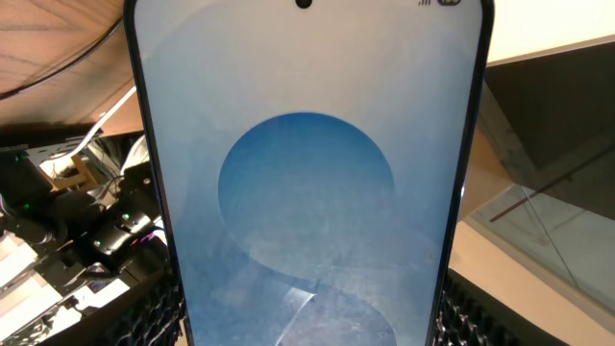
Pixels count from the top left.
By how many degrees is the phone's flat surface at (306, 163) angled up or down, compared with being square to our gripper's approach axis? Up by 7 degrees.
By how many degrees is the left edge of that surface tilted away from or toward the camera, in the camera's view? Away by 2 degrees.
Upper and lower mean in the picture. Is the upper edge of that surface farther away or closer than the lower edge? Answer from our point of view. Closer.
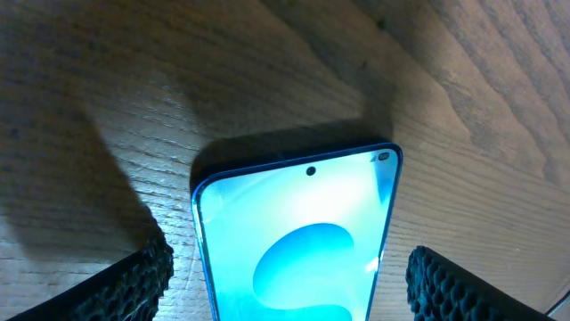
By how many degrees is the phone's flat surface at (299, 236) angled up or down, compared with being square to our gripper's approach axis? Down by 1 degree.
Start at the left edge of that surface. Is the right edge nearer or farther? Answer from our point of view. Farther.
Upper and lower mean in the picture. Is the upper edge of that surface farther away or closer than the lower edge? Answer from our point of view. Closer.
